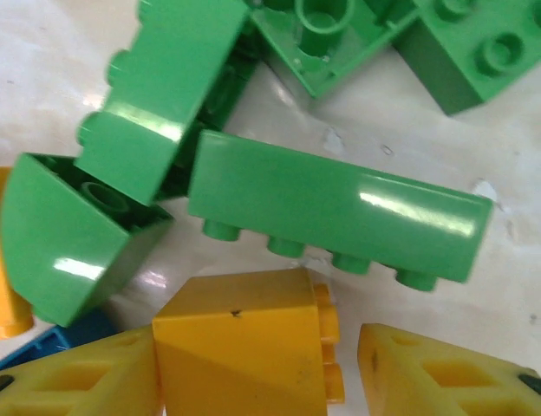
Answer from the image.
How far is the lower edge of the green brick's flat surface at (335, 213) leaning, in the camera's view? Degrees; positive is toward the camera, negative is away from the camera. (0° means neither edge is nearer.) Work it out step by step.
Normal (right, down, forward): (-0.09, 0.12, -0.99)
Result: -8
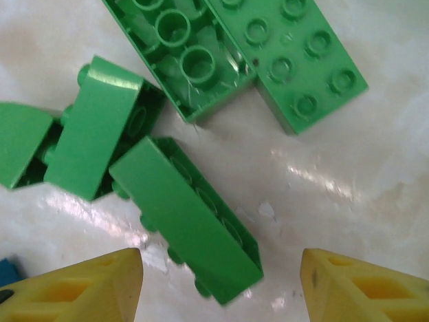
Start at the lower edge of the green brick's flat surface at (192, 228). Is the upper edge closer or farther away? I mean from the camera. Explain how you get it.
Normal (right, down, forward): (-0.03, 0.08, -1.00)
Result: closer
